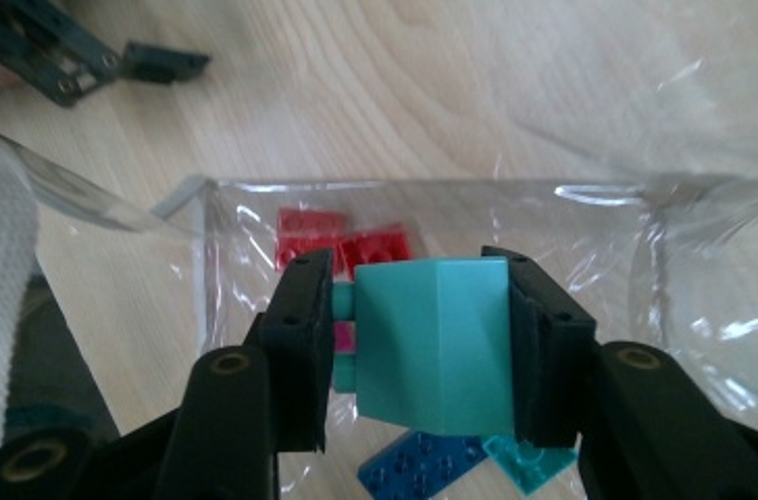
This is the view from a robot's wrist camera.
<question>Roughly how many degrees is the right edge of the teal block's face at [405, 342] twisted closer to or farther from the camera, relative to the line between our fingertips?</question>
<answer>37° closer to the camera</answer>
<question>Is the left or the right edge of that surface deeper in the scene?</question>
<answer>The left edge</answer>
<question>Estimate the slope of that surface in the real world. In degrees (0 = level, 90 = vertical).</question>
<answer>30°</answer>
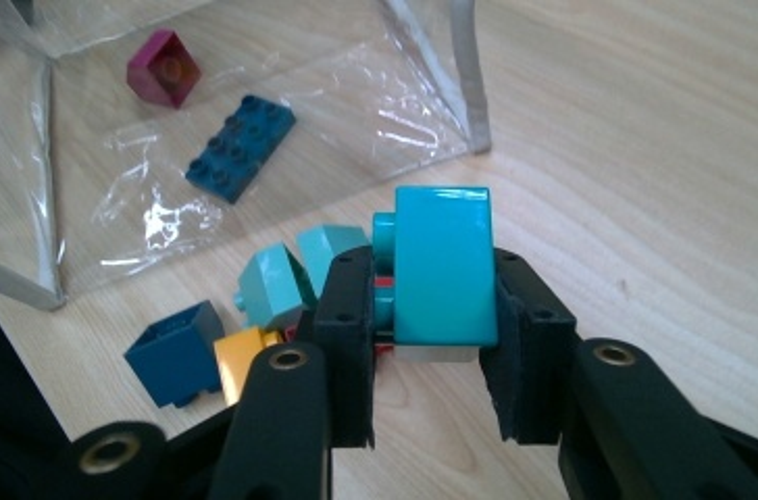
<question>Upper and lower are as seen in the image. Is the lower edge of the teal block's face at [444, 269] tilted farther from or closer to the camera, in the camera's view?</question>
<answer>Closer to the camera</answer>
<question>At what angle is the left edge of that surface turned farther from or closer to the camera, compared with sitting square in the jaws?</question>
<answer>5° farther from the camera</answer>
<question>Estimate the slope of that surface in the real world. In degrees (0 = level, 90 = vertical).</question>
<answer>5°</answer>
